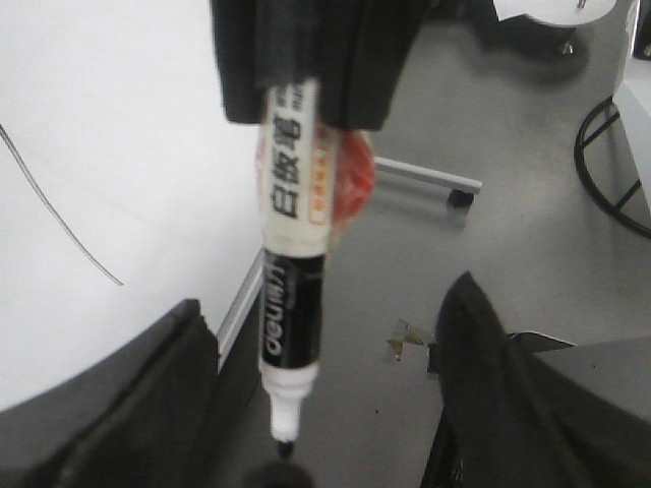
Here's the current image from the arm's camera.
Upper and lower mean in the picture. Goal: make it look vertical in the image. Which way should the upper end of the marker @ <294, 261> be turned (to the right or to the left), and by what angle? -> turn it 1 degree to the left
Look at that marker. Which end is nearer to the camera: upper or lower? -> the upper end
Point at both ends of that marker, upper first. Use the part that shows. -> <298, 78> and <289, 456>
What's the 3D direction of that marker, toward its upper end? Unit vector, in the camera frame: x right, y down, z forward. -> x=0.04, y=-0.94, z=-0.35
